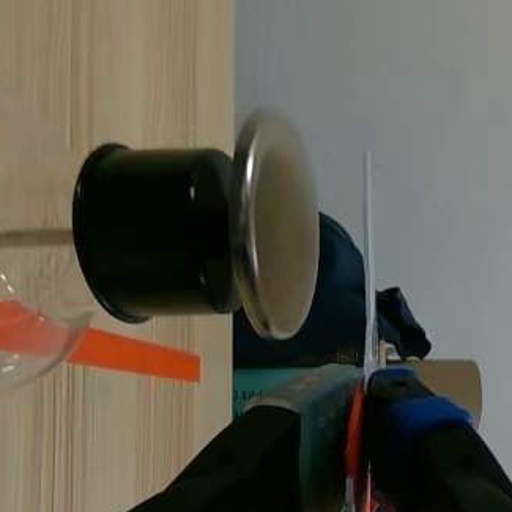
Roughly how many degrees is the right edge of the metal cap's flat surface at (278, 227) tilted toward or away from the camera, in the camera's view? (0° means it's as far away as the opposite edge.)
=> Away by 70 degrees.
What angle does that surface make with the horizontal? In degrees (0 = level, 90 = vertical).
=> 4 degrees.
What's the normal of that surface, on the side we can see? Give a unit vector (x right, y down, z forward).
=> x=0.93, y=-0.03, z=-0.37
